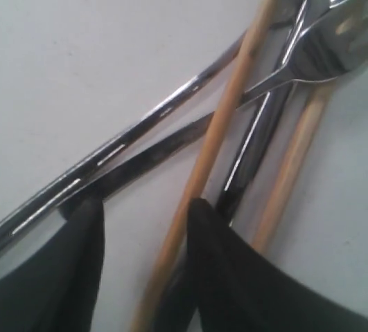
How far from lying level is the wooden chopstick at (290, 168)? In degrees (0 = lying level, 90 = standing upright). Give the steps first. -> Ends: upper (325, 81); lower (258, 251)
Axis, lower to upper (right, down, forward): [0.36, -0.93, -0.01]
Up: [0.11, 0.04, -0.99]
Result: 1 degree
